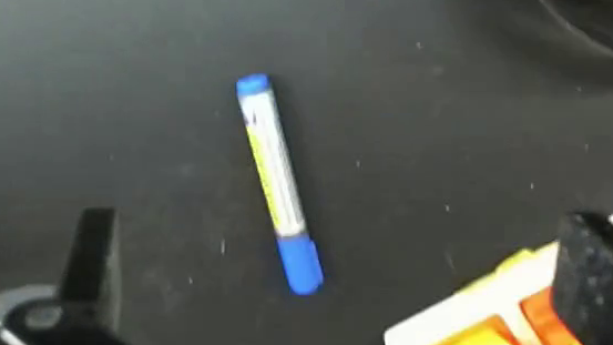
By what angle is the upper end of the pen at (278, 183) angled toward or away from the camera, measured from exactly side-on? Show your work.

Ends: upper (250, 75); lower (307, 294)
Axis, lower to upper (right, down, forward): (-0.21, -0.88, -0.42)
Result: 26 degrees toward

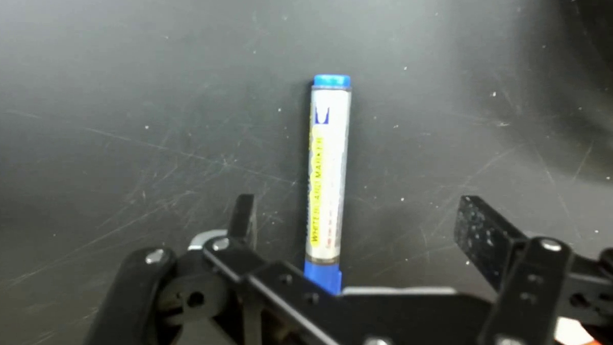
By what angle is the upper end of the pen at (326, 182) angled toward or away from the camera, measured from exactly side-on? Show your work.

Ends: upper (332, 74); lower (321, 293)
Axis, lower to upper (right, down, forward): (0.03, -0.95, -0.32)
Result: 22 degrees toward

